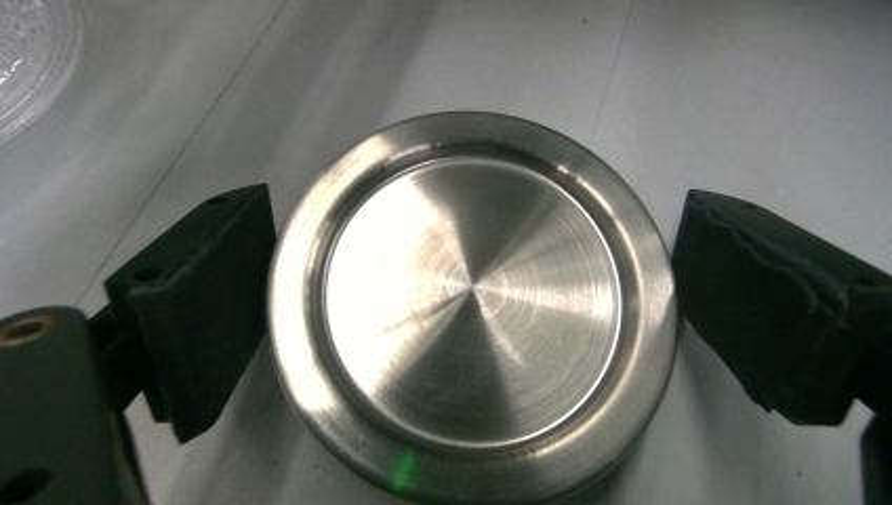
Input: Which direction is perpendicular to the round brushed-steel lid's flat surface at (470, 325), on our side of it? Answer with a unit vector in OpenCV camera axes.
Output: (0.01, -0.33, -0.94)
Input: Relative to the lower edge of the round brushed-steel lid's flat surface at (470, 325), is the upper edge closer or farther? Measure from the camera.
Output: farther
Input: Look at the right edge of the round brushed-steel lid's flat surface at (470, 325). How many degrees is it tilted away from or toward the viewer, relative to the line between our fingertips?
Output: away from the viewer by 1°
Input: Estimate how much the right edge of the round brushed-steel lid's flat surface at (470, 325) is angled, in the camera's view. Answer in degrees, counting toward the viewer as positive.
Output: -4
